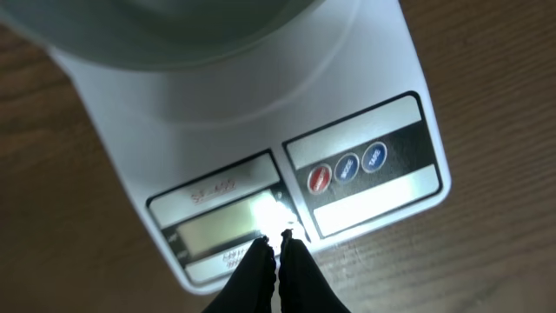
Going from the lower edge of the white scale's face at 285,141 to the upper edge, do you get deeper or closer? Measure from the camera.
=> closer
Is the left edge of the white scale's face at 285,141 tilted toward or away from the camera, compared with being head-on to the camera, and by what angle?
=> toward the camera by 4°
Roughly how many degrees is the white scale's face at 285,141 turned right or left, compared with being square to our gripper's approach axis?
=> right by 3°
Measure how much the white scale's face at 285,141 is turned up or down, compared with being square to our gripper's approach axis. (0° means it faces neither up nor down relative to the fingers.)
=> up by 13°
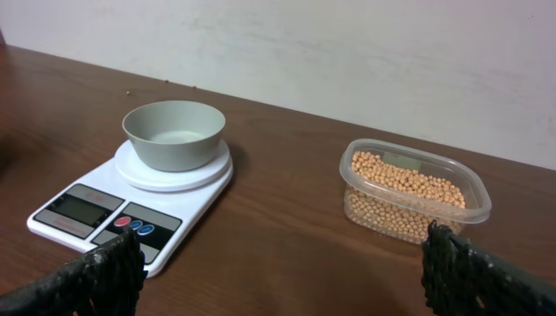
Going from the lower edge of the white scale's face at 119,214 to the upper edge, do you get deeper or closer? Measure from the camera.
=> deeper
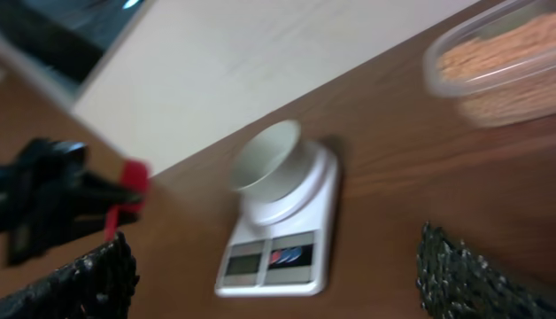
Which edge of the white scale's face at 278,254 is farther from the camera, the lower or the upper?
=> the upper edge
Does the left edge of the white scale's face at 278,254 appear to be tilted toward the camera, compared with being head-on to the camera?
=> no
